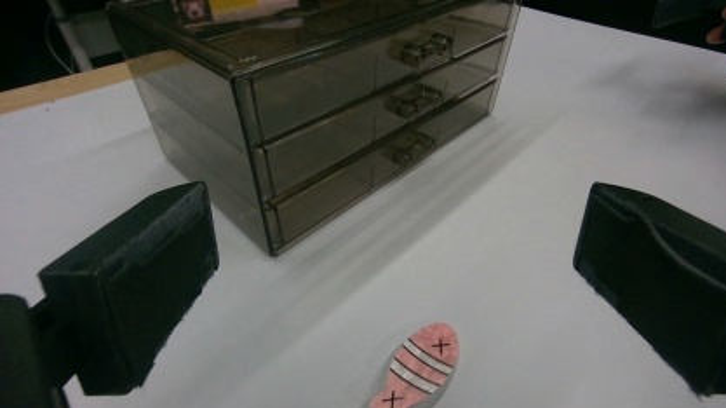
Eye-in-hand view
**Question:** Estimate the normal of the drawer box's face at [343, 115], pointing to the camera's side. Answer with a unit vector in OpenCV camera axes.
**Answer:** [0.72, 0.46, -0.53]

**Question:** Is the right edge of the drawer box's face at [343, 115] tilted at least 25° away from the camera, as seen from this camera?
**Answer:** yes

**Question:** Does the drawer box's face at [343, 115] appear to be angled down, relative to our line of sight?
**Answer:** yes

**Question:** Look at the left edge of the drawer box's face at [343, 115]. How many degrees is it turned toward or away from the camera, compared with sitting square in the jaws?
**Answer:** 47° toward the camera

